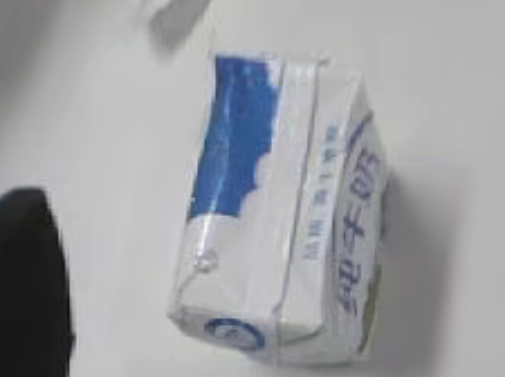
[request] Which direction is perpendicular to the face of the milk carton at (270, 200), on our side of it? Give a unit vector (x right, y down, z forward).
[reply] [-0.04, -0.26, -0.96]
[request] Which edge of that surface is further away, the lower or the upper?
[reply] The upper edge.
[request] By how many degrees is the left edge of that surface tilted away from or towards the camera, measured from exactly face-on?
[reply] Away from the camera by 1 degree.
